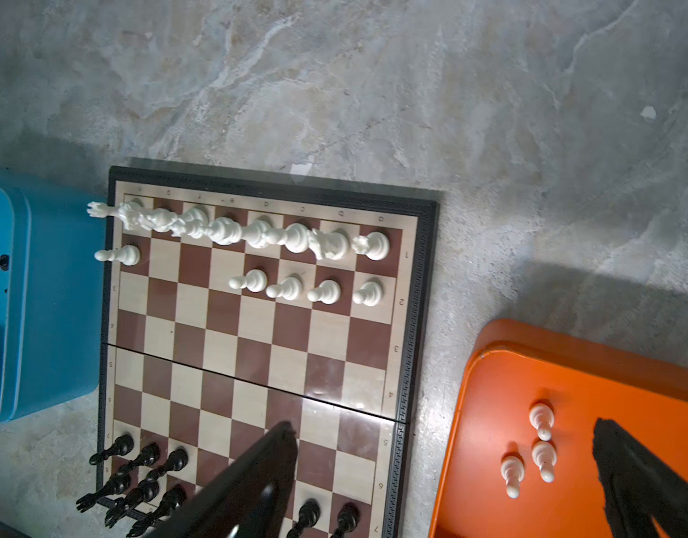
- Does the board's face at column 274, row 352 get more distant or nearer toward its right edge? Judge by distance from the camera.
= Nearer
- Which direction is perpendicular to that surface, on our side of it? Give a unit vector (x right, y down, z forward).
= x=-0.49, y=0.05, z=-0.87
